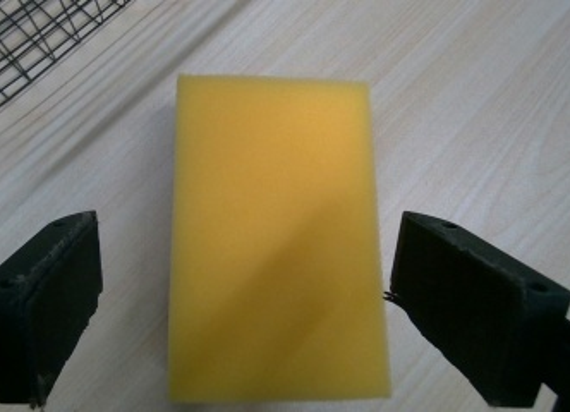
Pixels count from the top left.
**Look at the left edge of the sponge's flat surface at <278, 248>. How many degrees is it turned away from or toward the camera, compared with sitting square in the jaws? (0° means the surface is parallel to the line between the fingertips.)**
3 deg toward

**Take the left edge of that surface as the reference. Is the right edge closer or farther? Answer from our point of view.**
farther

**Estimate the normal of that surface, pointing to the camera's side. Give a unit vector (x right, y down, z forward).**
[0.24, -0.18, -0.95]

